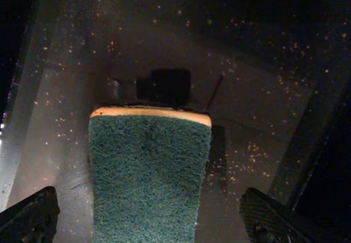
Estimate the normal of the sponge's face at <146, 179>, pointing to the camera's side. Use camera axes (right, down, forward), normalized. [0.09, 0.15, -0.98]
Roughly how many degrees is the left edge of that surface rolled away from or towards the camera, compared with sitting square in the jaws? 2° away
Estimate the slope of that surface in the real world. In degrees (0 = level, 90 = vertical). 1°
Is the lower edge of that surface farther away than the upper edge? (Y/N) Y
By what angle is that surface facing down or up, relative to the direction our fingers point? 17° up
